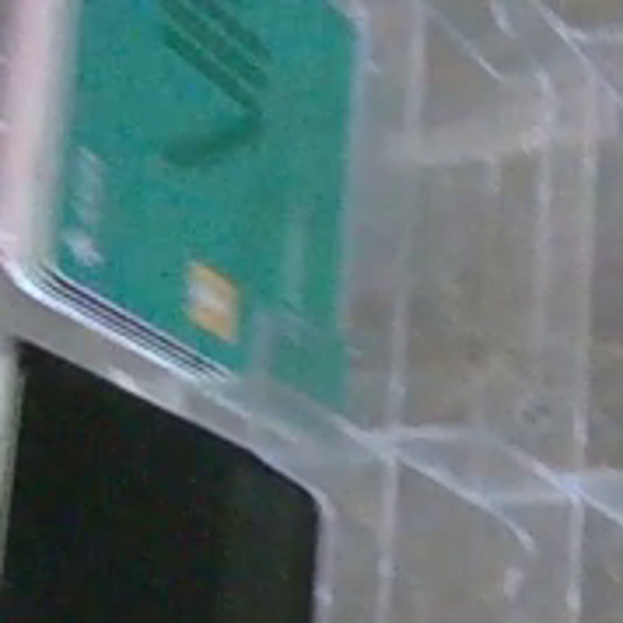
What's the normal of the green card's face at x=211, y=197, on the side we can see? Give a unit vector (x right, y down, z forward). x=0.71, y=-0.26, z=-0.66
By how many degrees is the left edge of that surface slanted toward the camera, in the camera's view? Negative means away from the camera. 45
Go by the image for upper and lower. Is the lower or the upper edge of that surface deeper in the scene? the upper edge
